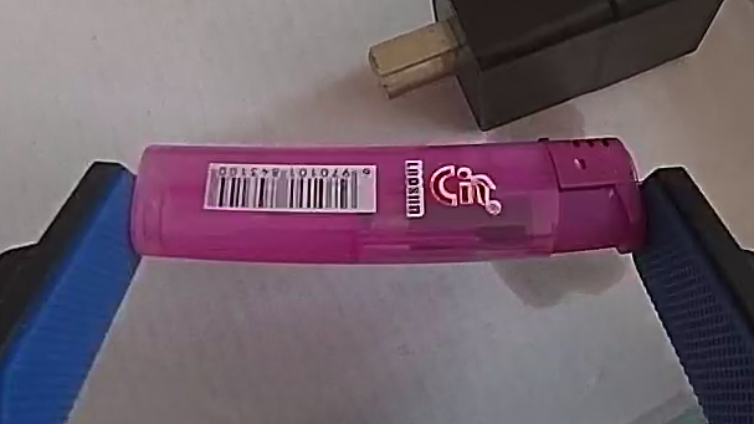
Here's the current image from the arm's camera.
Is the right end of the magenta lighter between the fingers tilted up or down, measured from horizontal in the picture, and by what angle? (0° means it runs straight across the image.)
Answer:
up by 2°
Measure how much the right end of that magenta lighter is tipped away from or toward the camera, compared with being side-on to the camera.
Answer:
away by 1°
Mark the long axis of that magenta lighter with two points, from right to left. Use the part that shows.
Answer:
column 644, row 187 and column 129, row 206
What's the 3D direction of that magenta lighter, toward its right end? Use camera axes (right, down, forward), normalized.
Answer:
x=1.00, y=-0.04, z=0.01
